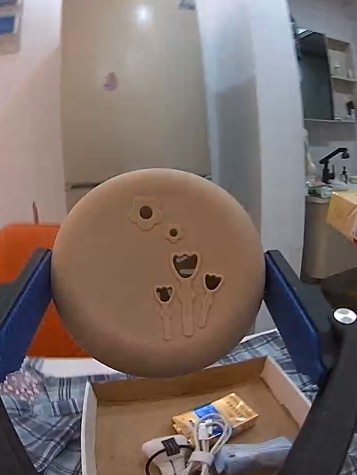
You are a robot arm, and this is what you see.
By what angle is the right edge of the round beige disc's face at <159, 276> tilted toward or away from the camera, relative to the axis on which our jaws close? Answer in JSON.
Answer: {"direction": "toward", "degrees": 1}
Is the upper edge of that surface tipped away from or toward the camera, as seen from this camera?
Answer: away
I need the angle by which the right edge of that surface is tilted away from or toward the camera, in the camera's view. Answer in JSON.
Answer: {"direction": "away", "degrees": 1}
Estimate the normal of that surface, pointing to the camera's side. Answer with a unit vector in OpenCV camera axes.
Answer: [0.07, -0.28, -0.96]
